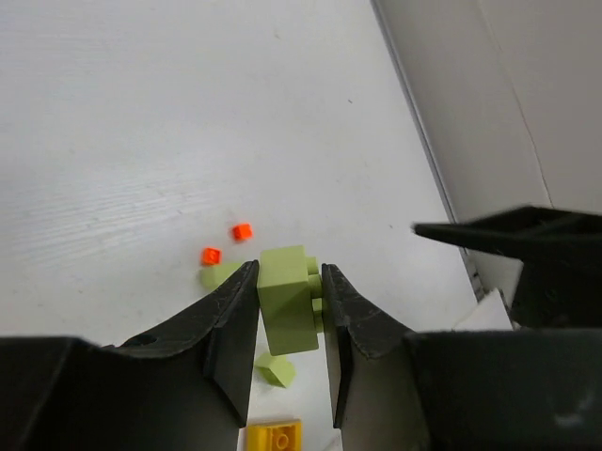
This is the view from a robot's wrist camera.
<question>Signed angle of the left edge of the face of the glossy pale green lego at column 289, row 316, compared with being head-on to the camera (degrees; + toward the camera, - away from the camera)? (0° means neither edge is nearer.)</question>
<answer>3</answer>
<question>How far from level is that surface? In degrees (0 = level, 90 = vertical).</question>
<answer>48°.</answer>
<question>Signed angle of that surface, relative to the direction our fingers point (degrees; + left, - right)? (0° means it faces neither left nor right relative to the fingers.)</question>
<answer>-5</answer>
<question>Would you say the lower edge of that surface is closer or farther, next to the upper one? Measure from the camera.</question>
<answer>Farther.</answer>
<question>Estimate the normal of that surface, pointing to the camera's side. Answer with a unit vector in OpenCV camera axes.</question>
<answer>[0.07, 0.37, -0.93]</answer>
